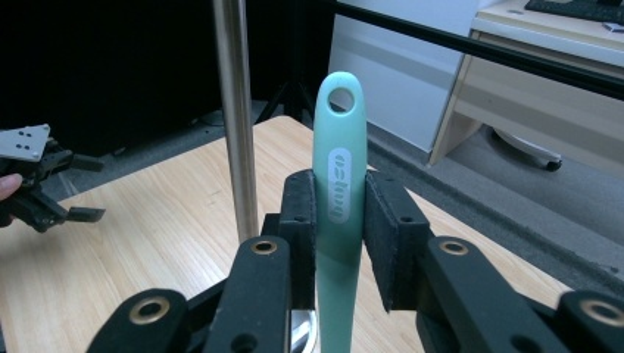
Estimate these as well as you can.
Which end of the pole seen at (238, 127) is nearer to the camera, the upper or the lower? upper
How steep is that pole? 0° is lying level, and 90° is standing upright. 89°
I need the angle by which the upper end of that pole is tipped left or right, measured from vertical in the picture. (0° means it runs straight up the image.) 5° left
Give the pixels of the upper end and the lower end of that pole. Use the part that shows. (226, 0) and (249, 240)
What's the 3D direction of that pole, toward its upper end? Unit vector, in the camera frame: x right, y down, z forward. x=0.06, y=-0.78, z=-0.62
